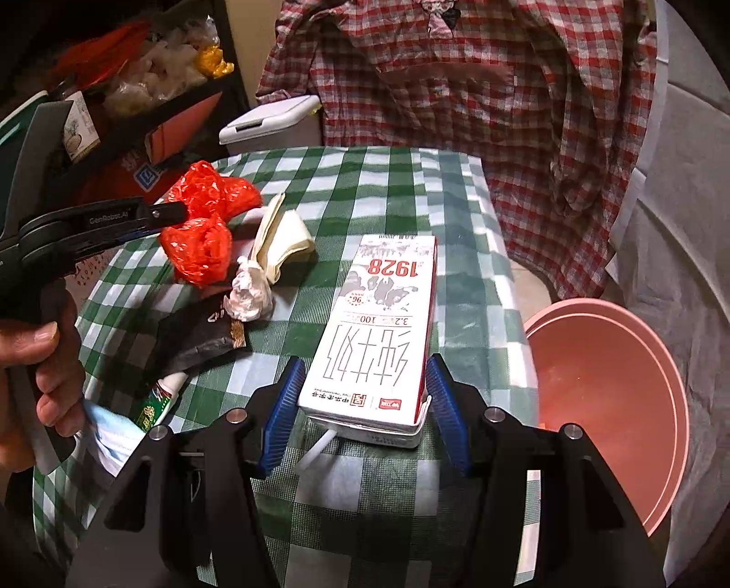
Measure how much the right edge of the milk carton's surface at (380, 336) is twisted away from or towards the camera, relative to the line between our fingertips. towards by 8 deg
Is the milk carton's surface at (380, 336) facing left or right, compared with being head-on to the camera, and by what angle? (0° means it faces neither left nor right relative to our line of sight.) left by 7 deg
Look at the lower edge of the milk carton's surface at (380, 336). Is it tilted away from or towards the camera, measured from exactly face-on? towards
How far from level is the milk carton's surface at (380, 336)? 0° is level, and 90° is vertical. 7 deg
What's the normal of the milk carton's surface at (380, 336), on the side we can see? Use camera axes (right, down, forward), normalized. (-0.14, -0.70, -0.70)
